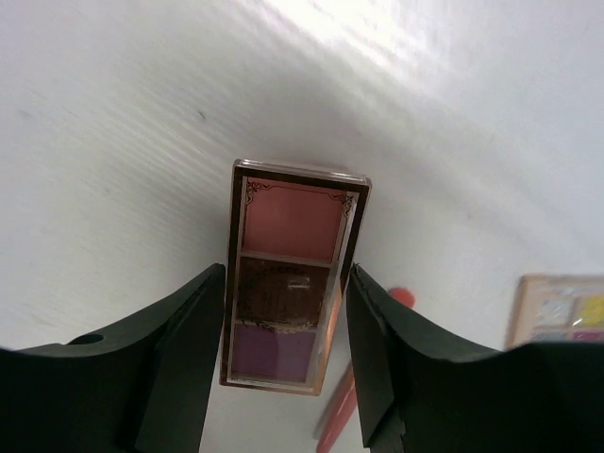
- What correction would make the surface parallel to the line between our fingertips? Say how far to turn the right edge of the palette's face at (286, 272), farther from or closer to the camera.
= turn it closer to the camera by 1 degree
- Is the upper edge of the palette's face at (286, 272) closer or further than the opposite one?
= closer
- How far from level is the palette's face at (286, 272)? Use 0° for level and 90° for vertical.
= 3 degrees
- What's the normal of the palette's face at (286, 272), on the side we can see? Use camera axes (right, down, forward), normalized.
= (0.02, 0.40, -0.92)
